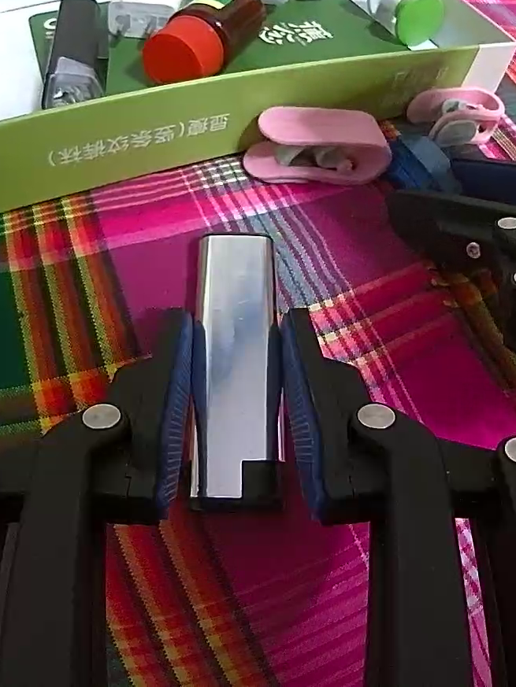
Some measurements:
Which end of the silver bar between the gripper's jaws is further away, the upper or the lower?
Upper
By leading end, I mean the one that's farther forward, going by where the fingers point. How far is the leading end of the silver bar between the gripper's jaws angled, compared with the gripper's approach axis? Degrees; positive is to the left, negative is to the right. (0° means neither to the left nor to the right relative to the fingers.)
0
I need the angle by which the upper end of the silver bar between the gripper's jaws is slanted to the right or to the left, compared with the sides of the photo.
0 deg
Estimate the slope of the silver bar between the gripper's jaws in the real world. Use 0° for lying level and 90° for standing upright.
1 deg
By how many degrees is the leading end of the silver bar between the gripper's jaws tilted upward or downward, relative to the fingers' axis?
35 deg up
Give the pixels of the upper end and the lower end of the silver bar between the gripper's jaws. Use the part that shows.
(237, 234) and (238, 508)
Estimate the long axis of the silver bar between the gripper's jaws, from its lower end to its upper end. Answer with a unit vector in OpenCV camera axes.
(-0.03, -0.92, 0.38)
